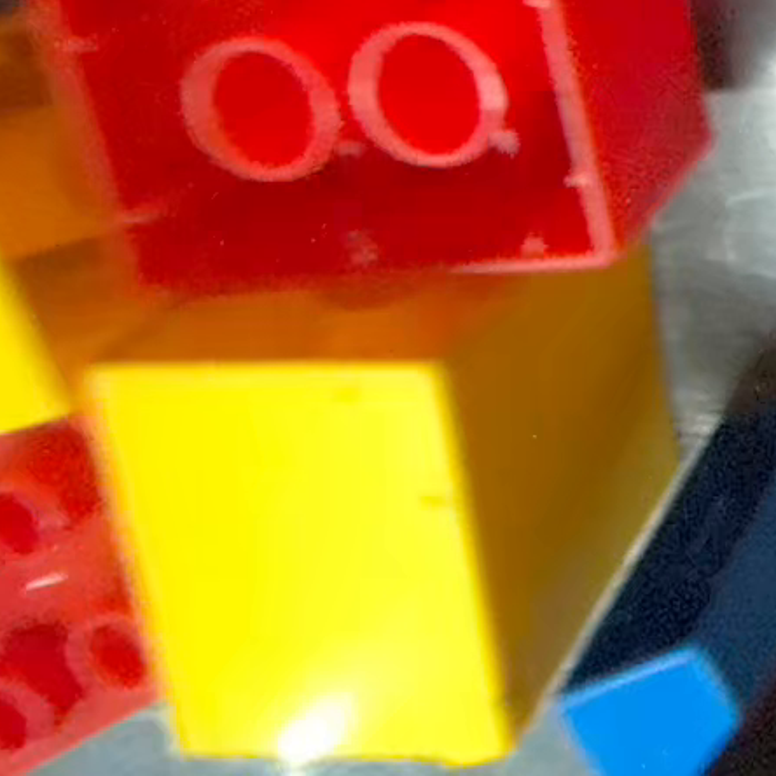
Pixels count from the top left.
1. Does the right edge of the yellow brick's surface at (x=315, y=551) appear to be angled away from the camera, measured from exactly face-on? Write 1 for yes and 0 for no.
0
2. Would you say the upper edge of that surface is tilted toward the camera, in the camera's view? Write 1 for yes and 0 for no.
1
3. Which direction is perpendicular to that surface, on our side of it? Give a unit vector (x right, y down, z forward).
x=-0.53, y=0.56, z=-0.63
